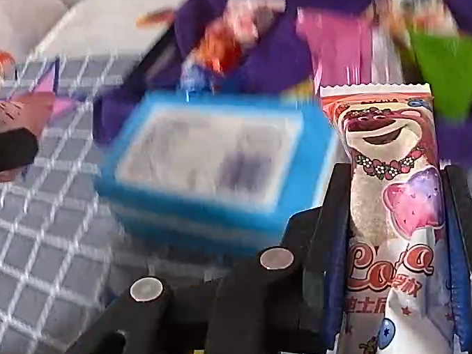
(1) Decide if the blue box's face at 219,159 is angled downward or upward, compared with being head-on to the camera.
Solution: upward
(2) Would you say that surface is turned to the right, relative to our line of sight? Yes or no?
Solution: no
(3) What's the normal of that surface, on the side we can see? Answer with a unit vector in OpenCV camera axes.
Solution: [-0.35, -0.57, -0.74]
